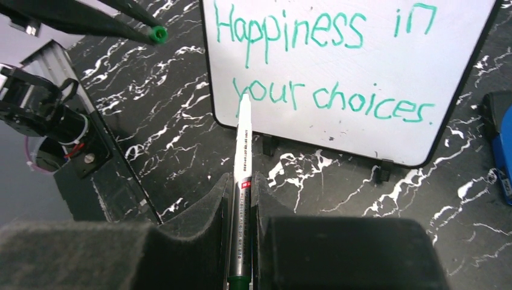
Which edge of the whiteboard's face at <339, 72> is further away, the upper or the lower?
Lower

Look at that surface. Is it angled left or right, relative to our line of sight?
Left

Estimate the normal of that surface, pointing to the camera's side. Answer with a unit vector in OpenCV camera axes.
[-0.42, 0.51, -0.75]

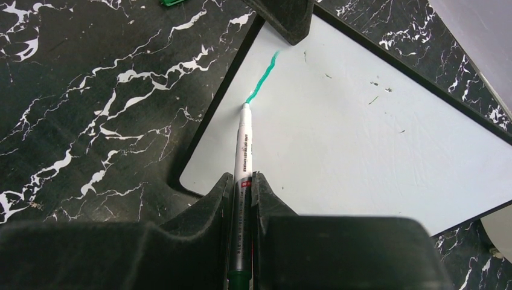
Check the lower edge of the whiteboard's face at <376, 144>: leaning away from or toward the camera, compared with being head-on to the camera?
Away

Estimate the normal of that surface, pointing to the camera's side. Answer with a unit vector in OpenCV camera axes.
[-0.06, 0.67, -0.74]

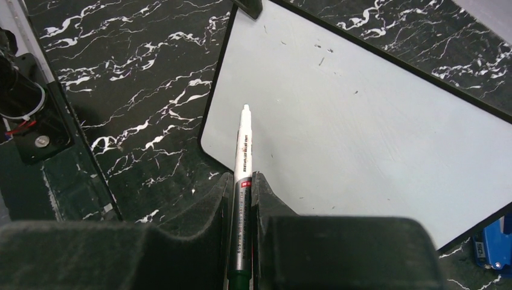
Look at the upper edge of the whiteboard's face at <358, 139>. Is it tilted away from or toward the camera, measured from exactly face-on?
Toward

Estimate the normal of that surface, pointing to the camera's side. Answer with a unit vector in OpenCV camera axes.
[-0.52, 0.39, -0.76]

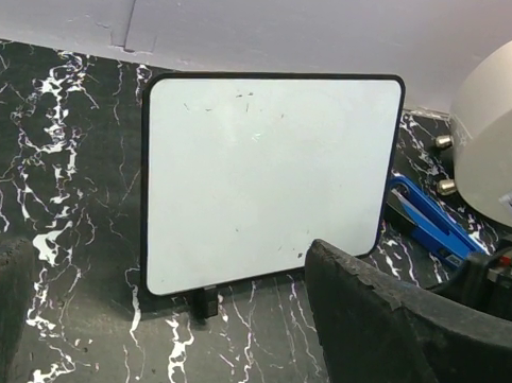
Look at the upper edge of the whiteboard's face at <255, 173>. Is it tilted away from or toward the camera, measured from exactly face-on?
Toward

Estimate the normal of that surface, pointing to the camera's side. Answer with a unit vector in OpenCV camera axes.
[0.55, 0.29, -0.79]

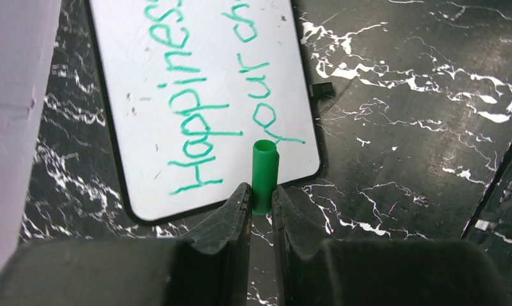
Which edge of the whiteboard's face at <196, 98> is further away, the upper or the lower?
Upper

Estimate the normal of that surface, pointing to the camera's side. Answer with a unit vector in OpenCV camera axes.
[0.52, -0.09, -0.85]

